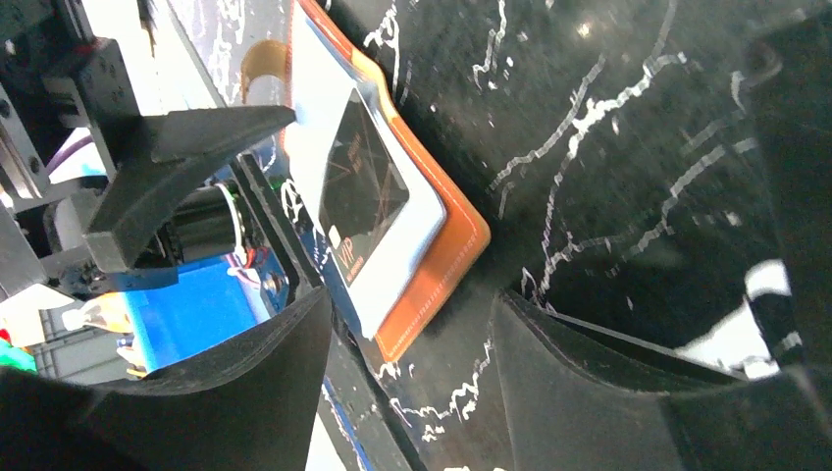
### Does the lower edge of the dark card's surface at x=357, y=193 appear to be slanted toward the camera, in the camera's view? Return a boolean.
false

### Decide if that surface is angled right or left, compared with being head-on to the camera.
left

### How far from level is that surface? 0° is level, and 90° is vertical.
3°

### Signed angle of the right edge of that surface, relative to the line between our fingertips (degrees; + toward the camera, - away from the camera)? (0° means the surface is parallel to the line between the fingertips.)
53

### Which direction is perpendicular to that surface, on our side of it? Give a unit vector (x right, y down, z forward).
(-0.80, 0.20, -0.57)

